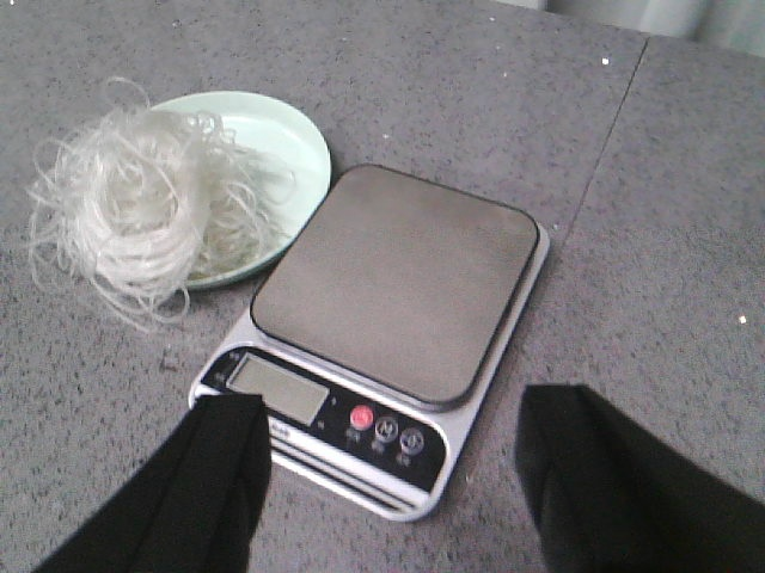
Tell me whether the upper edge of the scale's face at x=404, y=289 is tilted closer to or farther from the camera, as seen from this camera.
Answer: Farther.
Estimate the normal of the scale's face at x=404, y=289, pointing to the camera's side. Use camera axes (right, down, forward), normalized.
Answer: [-0.05, -0.52, -0.86]
